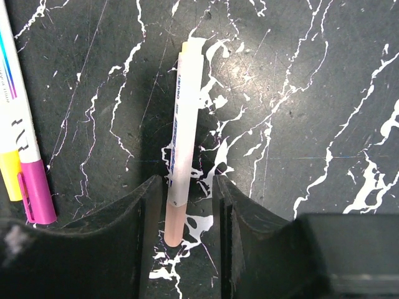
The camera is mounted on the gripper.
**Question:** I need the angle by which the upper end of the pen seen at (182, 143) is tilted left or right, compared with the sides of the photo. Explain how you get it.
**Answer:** Ends: upper (193, 37); lower (172, 246)
Result: 6 degrees right

